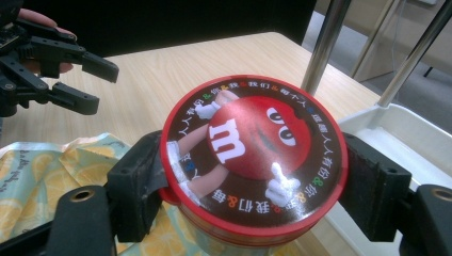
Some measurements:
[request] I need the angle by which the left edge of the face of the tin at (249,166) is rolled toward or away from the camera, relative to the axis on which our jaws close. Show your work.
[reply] Normal (right, down, forward): x=0.06, y=-0.55, z=-0.83
Line between the fingertips: x=1.00, y=0.01, z=0.01
Result: 3 deg toward
